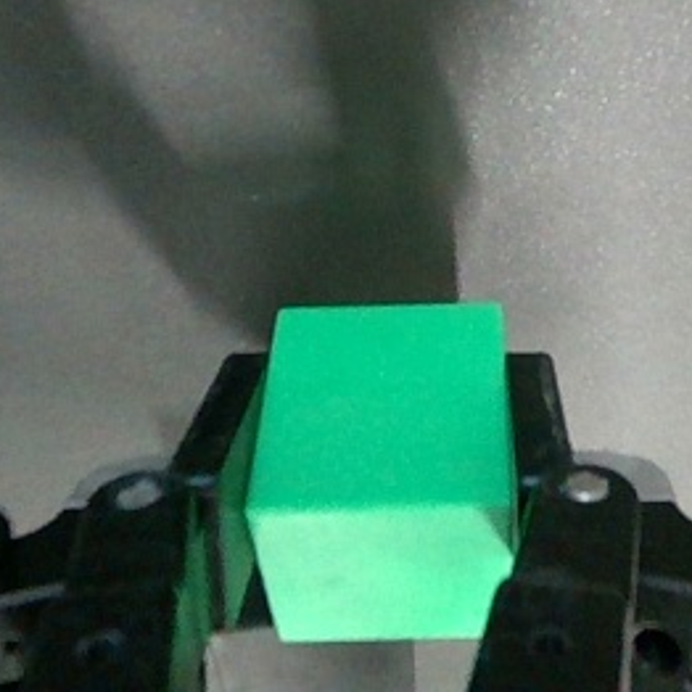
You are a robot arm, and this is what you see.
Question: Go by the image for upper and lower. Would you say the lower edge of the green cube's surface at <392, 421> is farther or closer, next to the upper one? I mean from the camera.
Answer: closer

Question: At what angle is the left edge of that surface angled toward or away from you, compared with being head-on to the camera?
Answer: 4 deg away

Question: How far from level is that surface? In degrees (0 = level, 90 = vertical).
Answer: 88 deg

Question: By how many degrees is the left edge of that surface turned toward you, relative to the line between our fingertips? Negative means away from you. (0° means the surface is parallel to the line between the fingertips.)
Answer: 0

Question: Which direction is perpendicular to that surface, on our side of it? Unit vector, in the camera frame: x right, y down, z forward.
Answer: x=-0.09, y=-0.62, z=-0.78

